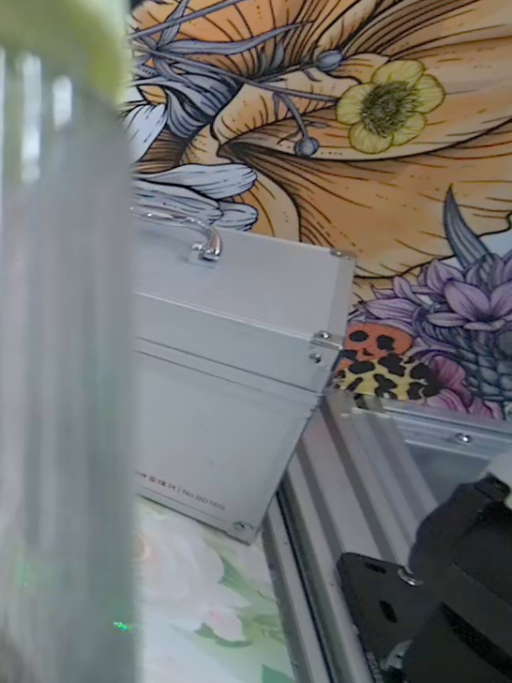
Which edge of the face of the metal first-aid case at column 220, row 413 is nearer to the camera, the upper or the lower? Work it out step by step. Normal (right, down, forward): [-0.10, 0.44, -0.89]
Result: the upper edge
